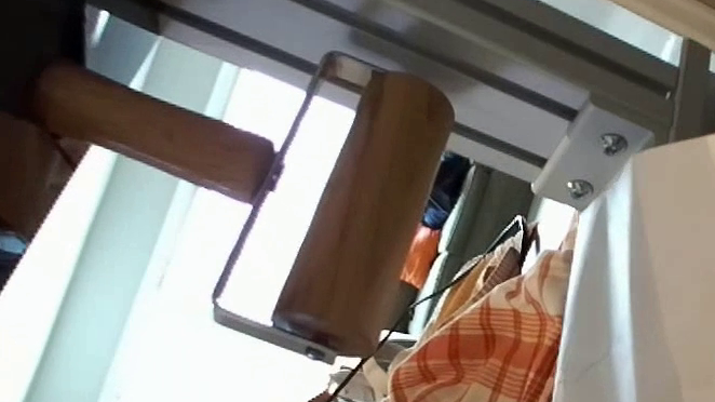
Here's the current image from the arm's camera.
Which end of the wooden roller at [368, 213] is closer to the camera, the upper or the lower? lower
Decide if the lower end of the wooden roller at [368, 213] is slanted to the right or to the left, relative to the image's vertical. left
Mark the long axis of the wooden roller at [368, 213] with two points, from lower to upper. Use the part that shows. [319, 347] and [417, 78]
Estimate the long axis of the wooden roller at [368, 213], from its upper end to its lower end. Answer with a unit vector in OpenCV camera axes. [-0.32, 0.84, -0.45]
